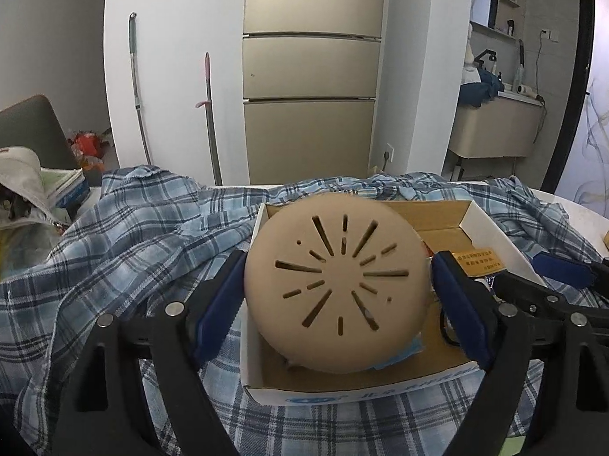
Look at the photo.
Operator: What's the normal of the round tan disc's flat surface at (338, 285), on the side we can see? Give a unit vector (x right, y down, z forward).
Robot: (-0.07, -0.39, -0.92)
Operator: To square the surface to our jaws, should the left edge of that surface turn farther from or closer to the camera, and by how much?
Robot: turn it 2° farther from the camera
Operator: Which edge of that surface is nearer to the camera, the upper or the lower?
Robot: lower
